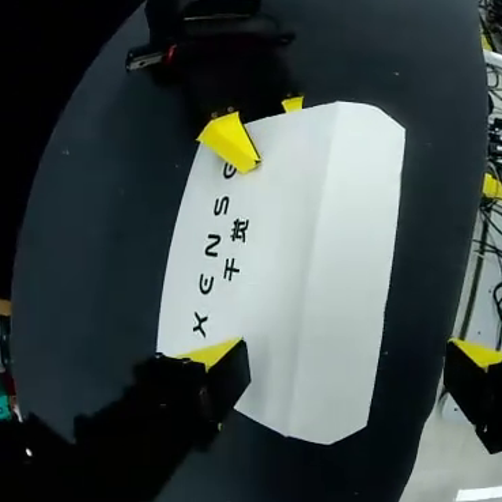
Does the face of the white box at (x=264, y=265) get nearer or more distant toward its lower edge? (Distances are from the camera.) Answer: nearer
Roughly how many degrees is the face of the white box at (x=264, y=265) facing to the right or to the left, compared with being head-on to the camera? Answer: 41 degrees to the left
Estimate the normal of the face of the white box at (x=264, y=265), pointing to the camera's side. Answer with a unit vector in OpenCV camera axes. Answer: (-0.69, -0.18, -0.70)
